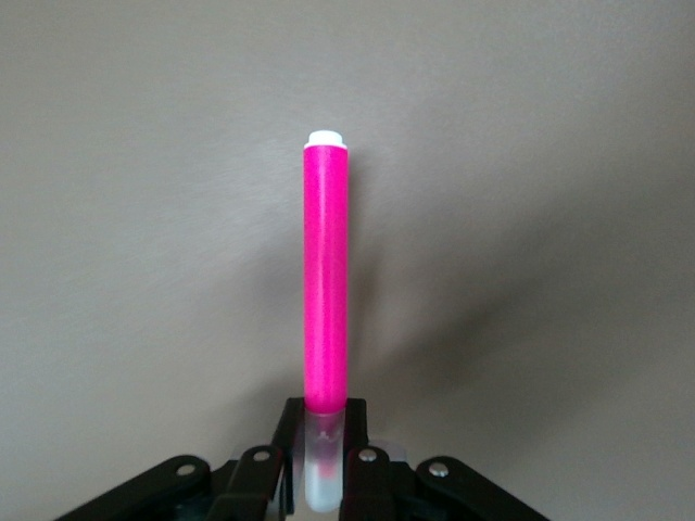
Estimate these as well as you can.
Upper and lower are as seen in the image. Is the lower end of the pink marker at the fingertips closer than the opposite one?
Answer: nope
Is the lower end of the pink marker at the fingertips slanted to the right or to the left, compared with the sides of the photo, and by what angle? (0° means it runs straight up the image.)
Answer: 1° right
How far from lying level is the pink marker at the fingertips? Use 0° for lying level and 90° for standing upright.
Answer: 3°
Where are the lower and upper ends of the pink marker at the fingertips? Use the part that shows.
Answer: (326, 413) and (324, 130)
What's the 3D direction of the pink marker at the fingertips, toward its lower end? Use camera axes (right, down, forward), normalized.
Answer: (0.00, 0.99, 0.16)
